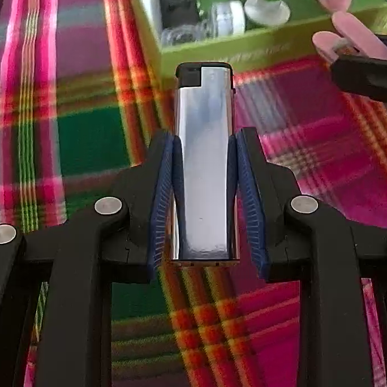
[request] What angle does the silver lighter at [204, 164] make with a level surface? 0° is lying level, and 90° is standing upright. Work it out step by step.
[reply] Ends: lower [201, 265]; upper [207, 62]
Axis, upper to lower (right, down, forward): [-0.04, 0.99, -0.17]
Up: [0.05, -0.32, -0.95]
Result: 9 deg
